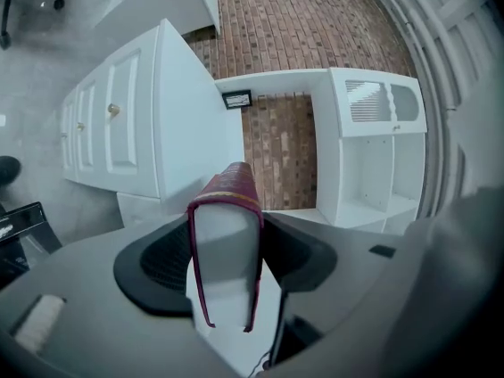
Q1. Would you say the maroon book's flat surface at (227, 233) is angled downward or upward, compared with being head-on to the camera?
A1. Down.

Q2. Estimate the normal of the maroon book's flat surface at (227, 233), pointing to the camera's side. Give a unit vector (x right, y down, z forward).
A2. [0.14, 0.22, -0.96]

